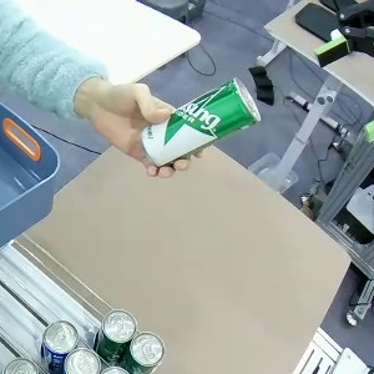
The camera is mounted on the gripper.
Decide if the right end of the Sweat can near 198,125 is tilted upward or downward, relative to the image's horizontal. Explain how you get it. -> Ends: right 251,98; left 145,153
Result: Up.
